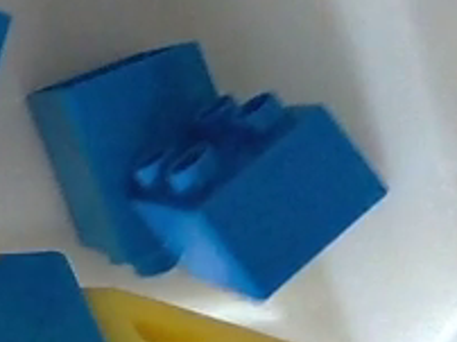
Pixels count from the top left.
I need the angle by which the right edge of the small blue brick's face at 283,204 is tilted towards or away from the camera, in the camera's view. away by 29°
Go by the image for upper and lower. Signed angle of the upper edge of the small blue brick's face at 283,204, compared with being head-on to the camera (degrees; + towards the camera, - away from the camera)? 3
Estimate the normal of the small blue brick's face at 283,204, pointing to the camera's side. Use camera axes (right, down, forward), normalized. [0.44, 0.02, -0.90]
